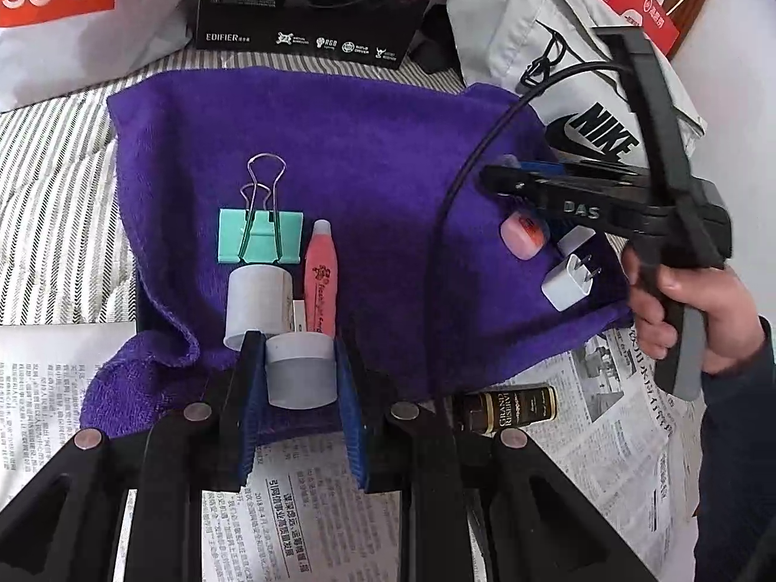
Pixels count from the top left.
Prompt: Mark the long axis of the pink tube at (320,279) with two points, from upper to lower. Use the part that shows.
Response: (319,220) and (321,338)

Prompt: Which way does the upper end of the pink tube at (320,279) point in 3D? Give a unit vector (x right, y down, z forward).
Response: (-0.10, -0.89, 0.44)

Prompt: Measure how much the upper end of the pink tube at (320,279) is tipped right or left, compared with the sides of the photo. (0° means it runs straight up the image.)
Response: 1° left

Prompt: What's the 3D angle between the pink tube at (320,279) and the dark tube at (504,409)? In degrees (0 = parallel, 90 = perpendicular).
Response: 89°

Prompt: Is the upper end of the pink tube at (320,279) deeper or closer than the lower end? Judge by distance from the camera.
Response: deeper

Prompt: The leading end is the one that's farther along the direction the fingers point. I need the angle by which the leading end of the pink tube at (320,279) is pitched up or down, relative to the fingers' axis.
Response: 42° up

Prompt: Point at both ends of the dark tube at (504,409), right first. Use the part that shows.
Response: (556,401) and (452,415)

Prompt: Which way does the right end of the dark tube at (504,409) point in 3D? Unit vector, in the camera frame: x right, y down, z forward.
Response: (0.90, 0.11, 0.42)

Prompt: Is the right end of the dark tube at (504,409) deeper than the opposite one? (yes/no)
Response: yes

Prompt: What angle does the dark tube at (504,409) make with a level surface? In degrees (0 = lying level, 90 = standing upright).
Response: 2°

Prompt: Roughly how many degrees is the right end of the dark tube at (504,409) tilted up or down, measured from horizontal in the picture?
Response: 8° up

